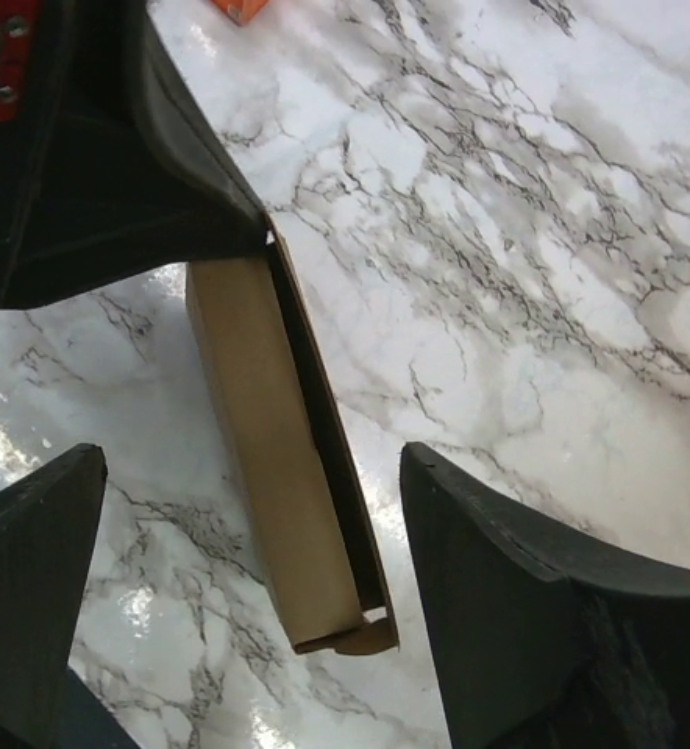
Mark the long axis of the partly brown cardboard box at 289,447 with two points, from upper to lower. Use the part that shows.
224,251 and 358,658
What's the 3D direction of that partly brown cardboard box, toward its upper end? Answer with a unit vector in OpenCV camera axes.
[-0.31, -0.95, -0.02]
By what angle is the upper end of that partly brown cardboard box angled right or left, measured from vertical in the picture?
18 degrees left
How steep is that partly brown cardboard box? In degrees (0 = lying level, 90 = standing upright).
2 degrees
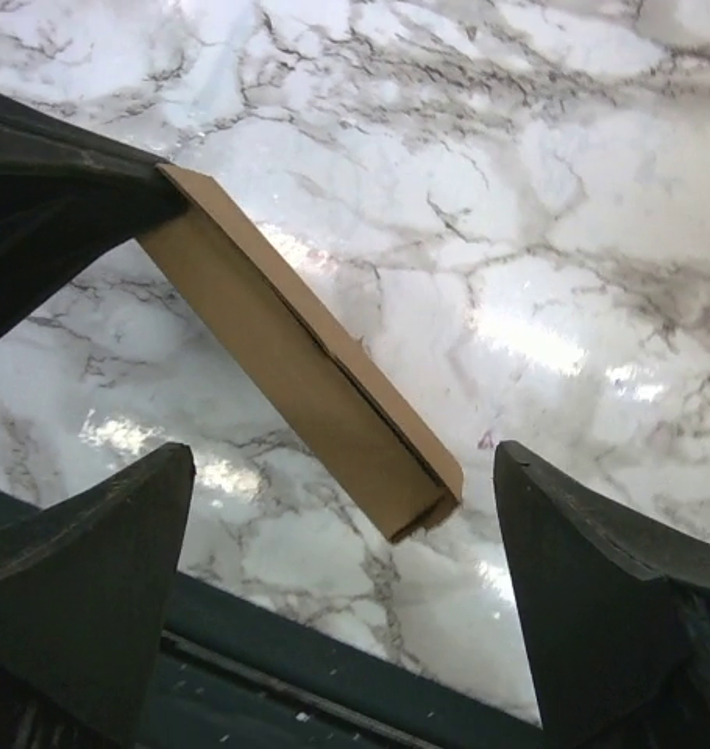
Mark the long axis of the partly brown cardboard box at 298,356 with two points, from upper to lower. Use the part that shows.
151,176 and 436,525
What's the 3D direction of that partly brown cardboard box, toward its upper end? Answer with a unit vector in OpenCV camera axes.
[-0.63, -0.77, 0.03]
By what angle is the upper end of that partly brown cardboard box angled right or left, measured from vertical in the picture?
39 degrees left
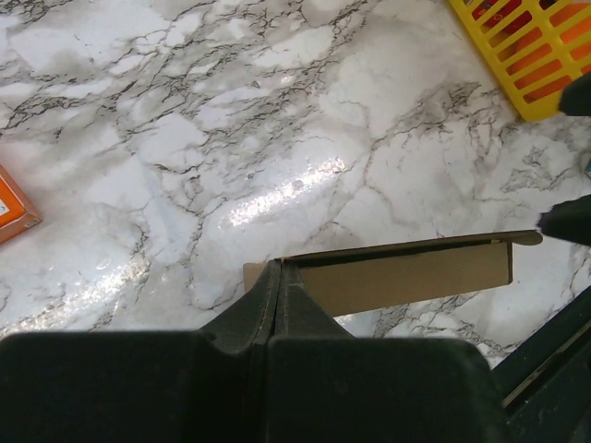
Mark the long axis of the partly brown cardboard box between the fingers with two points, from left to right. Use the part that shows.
285,293 and 545,250
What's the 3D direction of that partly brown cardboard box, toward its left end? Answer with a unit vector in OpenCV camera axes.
[-0.95, 0.10, -0.30]
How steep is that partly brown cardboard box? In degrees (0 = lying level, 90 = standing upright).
0 degrees
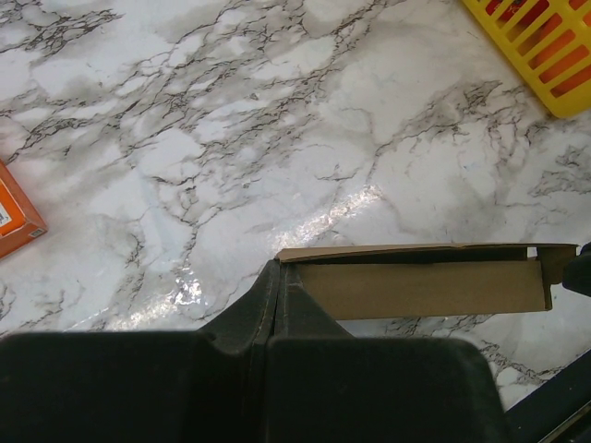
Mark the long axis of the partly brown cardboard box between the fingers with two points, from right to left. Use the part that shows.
580,279 and 277,283
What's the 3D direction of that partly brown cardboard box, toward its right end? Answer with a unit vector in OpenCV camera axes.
[0.99, 0.02, 0.17]
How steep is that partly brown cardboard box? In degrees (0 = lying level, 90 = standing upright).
2 degrees
